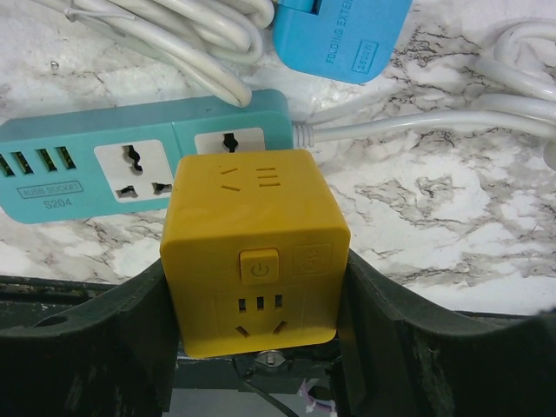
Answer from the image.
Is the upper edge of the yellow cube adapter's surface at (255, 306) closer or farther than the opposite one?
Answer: closer
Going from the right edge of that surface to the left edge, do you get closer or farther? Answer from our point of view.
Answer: closer
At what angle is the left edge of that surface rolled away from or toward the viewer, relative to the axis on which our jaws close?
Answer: toward the viewer by 9°
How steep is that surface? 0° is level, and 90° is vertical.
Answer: 7°
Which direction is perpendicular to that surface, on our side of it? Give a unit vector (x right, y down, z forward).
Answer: (0.16, 0.52, -0.84)
